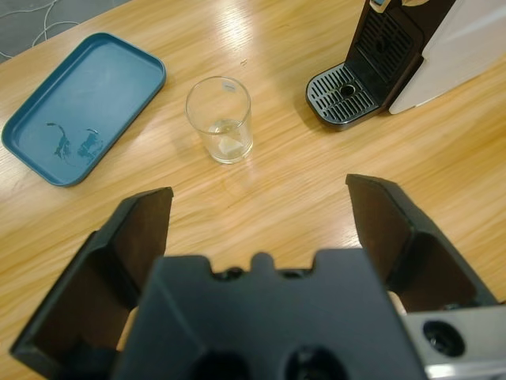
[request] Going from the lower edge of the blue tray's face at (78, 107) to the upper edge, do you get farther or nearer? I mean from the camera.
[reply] Farther
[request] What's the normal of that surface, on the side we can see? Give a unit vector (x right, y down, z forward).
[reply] x=-0.06, y=-0.29, z=-0.96
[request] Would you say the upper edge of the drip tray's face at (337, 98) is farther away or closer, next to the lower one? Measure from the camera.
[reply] Farther away
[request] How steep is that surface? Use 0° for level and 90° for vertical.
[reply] 3°
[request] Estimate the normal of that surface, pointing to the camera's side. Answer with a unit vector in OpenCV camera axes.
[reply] x=-0.09, y=-0.25, z=-0.96
